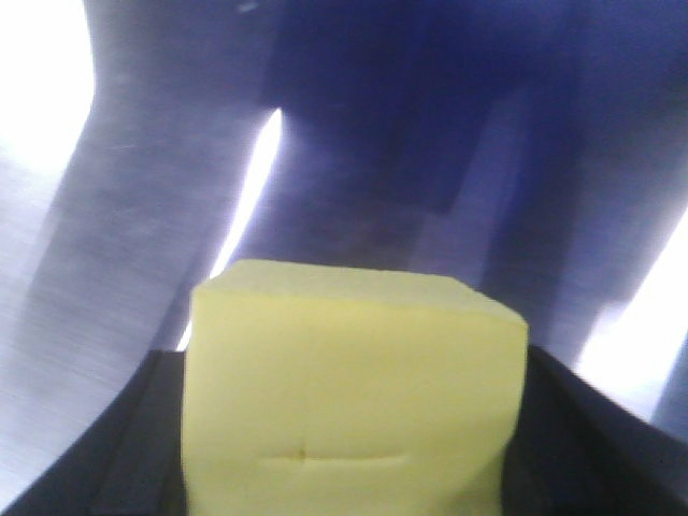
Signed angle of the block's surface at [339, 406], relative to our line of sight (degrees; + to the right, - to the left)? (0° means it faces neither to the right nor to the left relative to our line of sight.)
6

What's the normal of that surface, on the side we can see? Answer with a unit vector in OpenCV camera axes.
(0.11, 0.04, -0.99)

